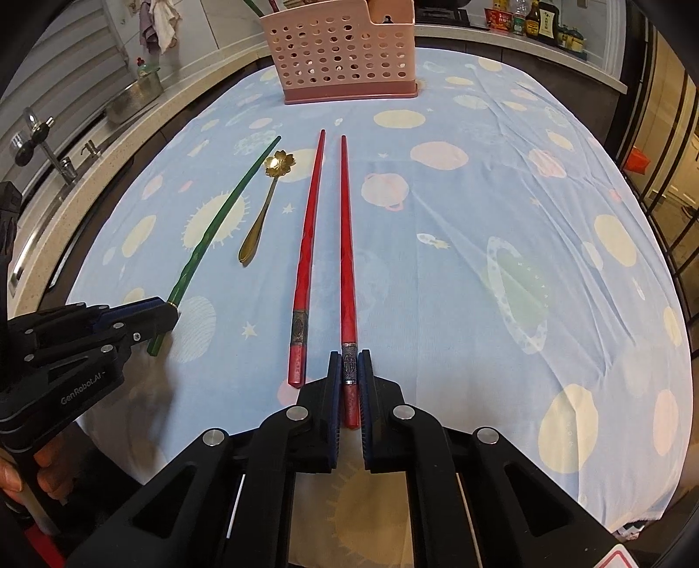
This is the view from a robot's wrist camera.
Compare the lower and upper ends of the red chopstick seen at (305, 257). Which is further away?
Upper

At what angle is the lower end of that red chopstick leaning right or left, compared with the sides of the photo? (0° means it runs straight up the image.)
6 deg left

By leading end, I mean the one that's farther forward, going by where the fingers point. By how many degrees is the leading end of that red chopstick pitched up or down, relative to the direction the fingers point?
46 deg up

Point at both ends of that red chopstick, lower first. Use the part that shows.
(295, 387) and (323, 129)

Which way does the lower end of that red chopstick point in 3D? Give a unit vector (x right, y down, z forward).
(0.01, 0.85, -0.52)

